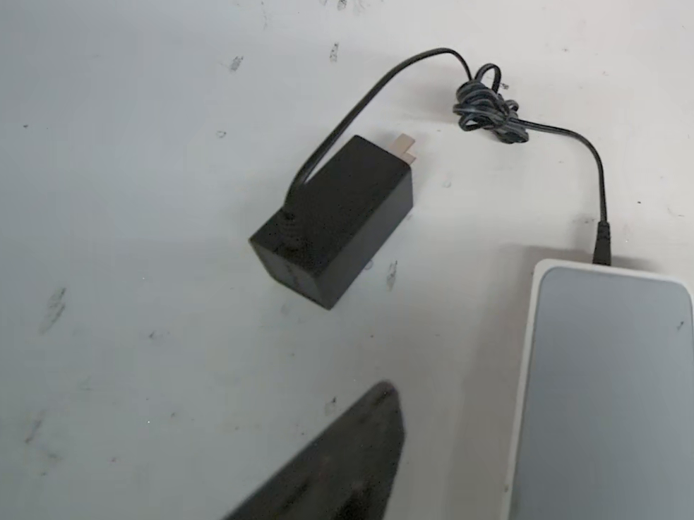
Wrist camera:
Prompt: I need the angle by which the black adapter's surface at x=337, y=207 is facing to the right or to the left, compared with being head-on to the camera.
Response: 8° to the left

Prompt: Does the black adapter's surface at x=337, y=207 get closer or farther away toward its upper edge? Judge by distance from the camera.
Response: farther away

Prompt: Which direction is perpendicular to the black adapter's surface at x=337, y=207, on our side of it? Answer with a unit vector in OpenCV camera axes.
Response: [-0.12, -0.41, -0.91]

